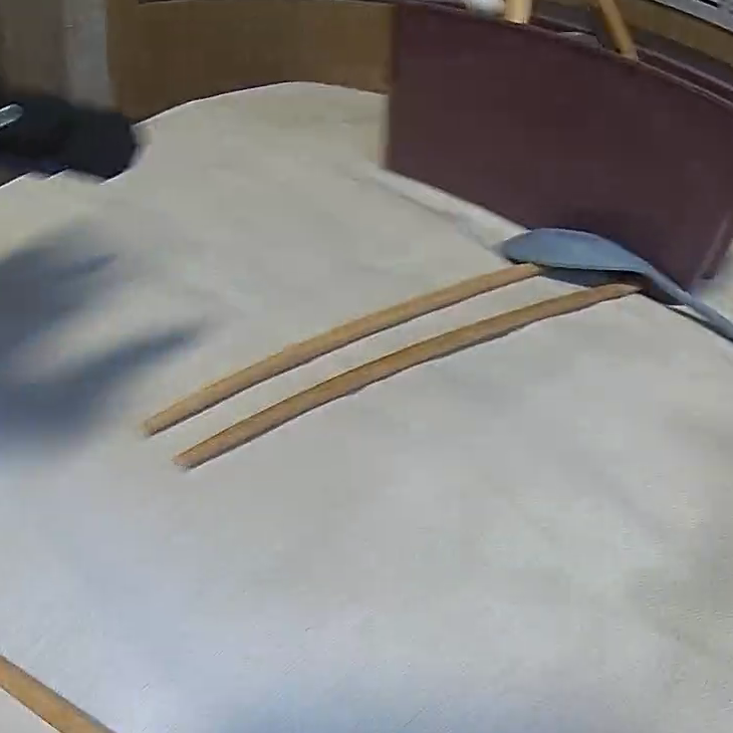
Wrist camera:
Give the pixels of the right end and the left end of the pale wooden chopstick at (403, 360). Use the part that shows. (639, 283) and (177, 464)
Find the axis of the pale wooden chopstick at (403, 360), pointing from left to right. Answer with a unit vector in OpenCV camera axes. x=0.81, y=-0.34, z=0.48
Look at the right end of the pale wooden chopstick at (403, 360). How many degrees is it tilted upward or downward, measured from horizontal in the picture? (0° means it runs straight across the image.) 21 deg upward.
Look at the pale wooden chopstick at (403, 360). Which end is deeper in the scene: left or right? The right end.
